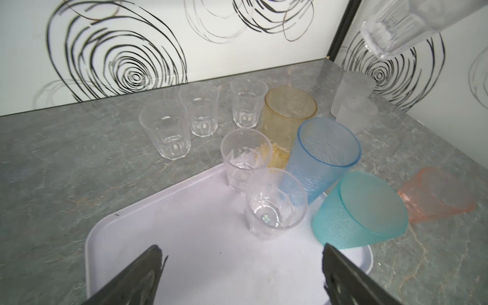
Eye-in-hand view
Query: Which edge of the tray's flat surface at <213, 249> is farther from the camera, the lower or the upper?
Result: upper
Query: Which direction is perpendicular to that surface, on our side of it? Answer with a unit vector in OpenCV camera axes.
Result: [0.08, -0.63, -0.77]
